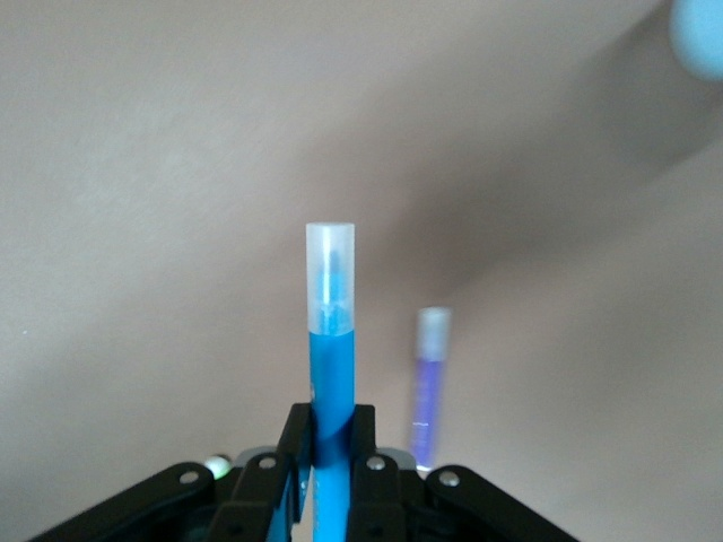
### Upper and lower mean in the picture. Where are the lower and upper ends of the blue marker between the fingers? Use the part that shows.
<333, 541> and <331, 223>

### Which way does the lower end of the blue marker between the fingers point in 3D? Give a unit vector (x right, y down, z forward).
[0.00, 1.00, 0.10]

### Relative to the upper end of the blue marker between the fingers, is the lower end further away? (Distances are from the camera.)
Yes.

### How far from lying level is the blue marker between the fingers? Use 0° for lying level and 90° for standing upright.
12 deg.

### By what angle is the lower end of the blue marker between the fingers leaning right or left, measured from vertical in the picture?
0 deg.

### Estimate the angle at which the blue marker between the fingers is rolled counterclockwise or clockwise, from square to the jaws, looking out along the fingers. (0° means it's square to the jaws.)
1 deg clockwise.

